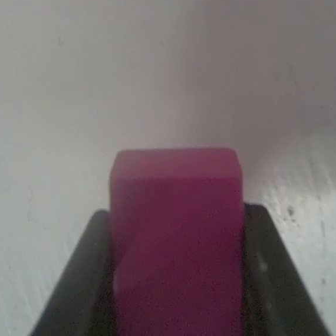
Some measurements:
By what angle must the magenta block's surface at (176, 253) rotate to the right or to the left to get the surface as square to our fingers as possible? turn it to the right by 4 degrees
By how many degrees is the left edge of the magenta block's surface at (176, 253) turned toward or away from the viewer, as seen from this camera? toward the viewer by 2 degrees
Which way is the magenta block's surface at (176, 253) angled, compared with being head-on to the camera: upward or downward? downward
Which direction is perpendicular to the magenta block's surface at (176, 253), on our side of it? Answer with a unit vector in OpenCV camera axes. (0.02, 0.33, -0.94)
